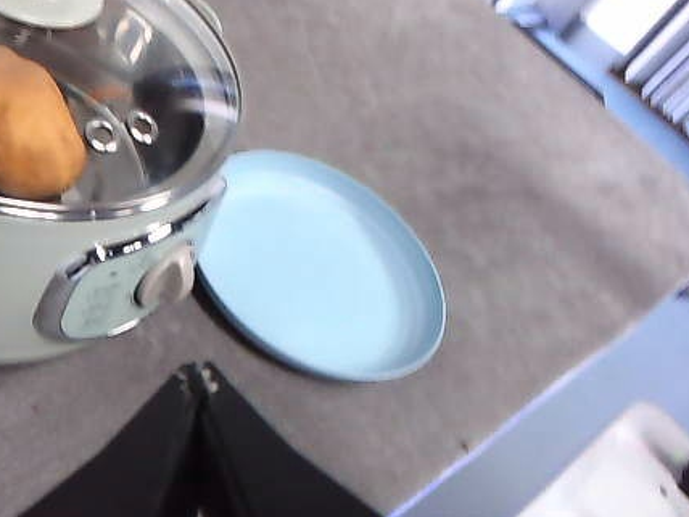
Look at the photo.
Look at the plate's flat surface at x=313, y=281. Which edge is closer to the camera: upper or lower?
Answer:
The lower edge.
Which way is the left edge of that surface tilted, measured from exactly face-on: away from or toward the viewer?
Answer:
Toward the viewer.
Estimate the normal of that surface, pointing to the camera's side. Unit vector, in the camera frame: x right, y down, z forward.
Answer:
[0.49, -0.61, -0.63]
